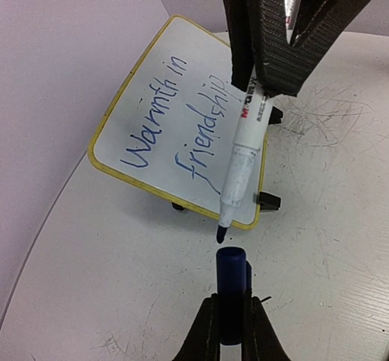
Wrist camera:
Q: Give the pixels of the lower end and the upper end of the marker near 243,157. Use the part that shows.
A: 219,242 and 266,72
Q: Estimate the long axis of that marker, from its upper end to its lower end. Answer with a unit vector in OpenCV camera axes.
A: [-0.23, 0.95, 0.23]
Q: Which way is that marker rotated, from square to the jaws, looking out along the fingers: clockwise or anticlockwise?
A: clockwise
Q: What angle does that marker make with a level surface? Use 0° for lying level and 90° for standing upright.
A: 32 degrees
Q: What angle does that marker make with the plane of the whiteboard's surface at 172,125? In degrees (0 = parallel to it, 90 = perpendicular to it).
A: 35 degrees
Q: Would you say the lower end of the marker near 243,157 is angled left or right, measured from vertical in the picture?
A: left
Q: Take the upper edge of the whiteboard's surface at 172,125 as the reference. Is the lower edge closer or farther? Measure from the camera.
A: closer
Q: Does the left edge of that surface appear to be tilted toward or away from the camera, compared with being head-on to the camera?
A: toward the camera
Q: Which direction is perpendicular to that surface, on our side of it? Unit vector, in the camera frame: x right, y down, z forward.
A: [0.51, -0.29, -0.81]
